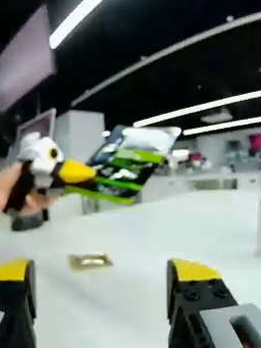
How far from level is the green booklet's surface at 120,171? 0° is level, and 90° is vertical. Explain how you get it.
Normal (right, down, forward): x=-0.27, y=-0.55, z=-0.79
Up: x=-0.07, y=-1.00, z=0.00
Result: 55°

